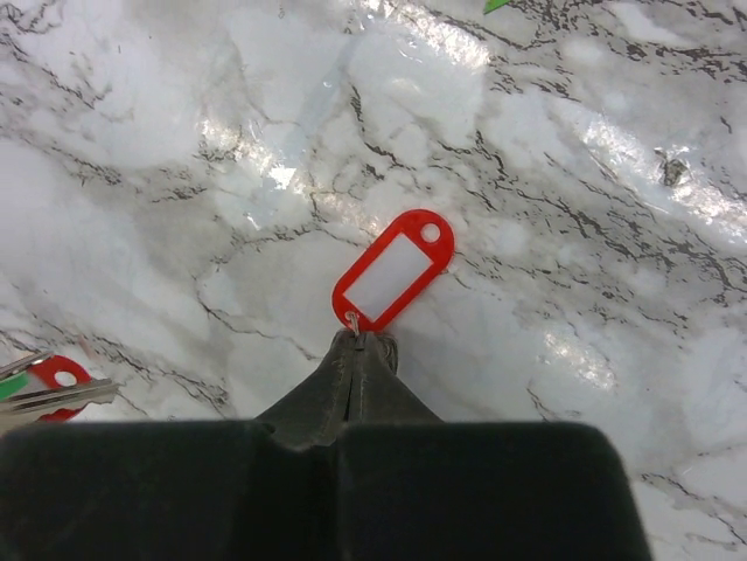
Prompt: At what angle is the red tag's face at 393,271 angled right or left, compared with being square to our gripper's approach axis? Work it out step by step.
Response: Normal (right, down, forward): [-0.26, 0.31, -0.92]
Fingers: [0.00, -0.76, 0.65]
Result: left by 17°

